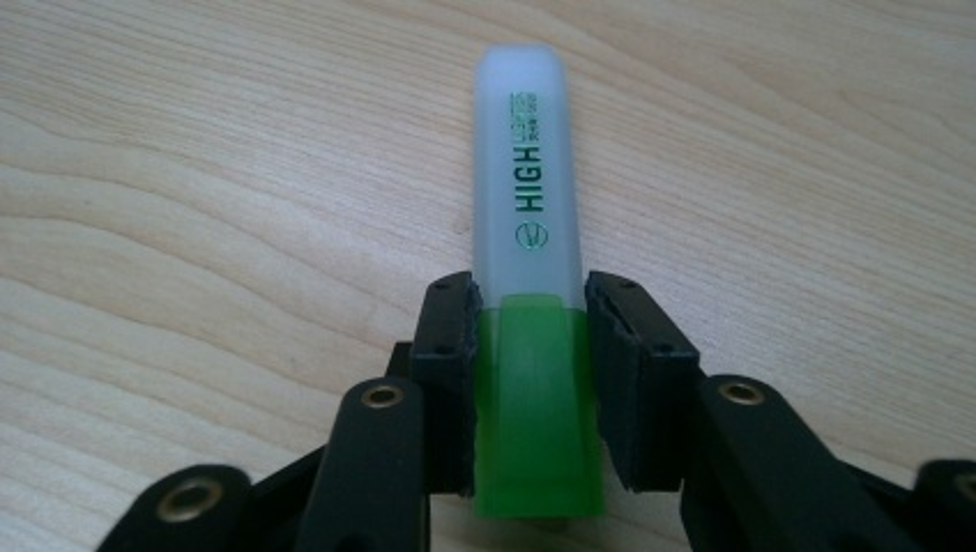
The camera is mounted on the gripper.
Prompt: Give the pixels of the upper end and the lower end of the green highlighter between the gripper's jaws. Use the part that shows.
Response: <520, 45> and <533, 516>

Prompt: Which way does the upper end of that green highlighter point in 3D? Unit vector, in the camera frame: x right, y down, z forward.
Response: x=0.01, y=-0.92, z=0.39

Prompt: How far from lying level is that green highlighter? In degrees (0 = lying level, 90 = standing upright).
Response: 1 degree.

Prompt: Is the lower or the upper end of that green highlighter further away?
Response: The upper end.

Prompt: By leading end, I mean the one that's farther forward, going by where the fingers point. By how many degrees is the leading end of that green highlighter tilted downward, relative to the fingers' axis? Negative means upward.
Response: -49

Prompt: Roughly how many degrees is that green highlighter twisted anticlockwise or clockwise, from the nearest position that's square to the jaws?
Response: 0 degrees.

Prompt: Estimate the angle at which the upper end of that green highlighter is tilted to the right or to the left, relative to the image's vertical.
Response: To the left by 2 degrees.

